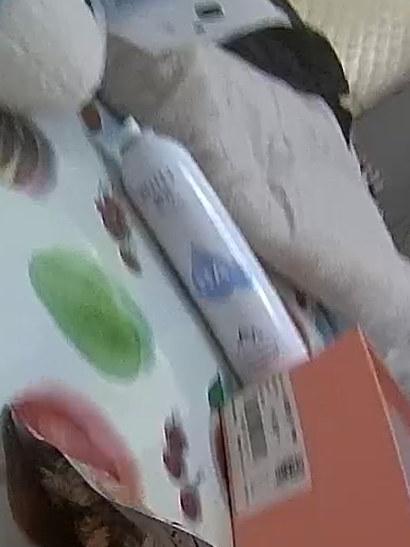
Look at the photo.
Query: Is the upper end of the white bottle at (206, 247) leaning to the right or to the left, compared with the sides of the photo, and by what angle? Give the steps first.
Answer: Ends: upper (120, 126); lower (283, 373)
Result: to the left by 33 deg
